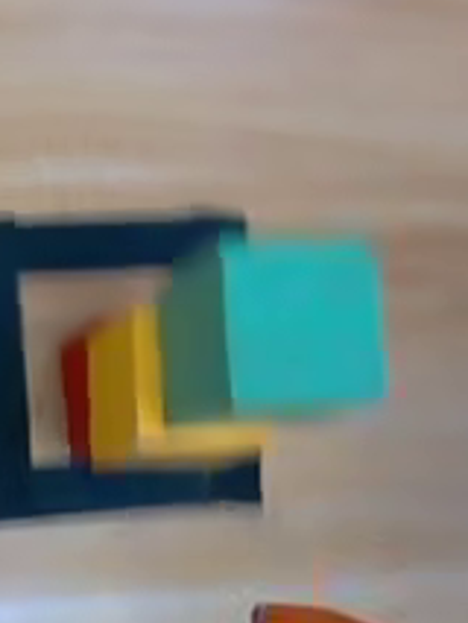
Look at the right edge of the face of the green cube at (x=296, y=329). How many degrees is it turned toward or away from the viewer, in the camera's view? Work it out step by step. Normal (right, down, forward): [0.34, -0.17, -0.93]
Result: away by 23 deg
